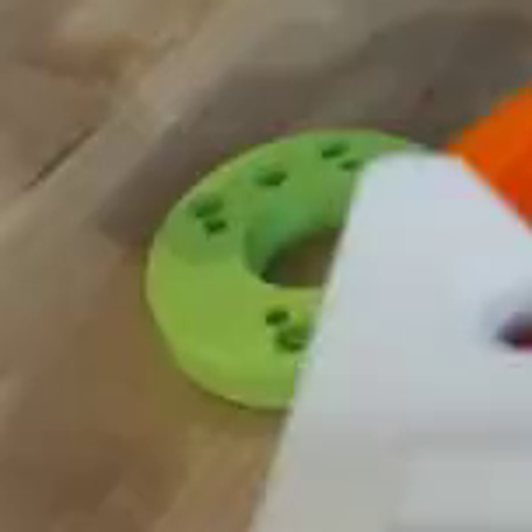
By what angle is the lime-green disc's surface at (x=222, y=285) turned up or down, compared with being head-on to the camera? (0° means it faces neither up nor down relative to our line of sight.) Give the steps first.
Normal (right, down, forward): x=-0.23, y=-0.65, z=-0.72
Result: up by 42°

